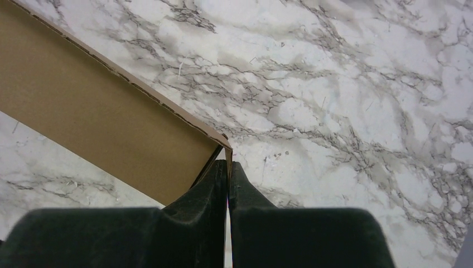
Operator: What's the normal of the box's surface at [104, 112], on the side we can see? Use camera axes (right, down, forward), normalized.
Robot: x=0.11, y=0.09, z=-0.99
